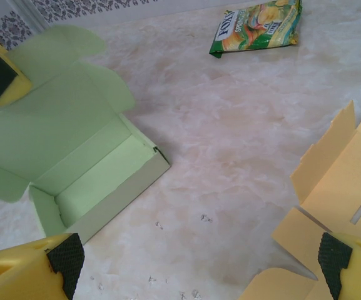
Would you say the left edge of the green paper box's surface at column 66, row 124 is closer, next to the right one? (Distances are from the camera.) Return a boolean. True
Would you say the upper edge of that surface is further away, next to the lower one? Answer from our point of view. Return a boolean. False
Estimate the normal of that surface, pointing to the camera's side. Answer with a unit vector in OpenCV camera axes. (0.60, 0.57, -0.55)
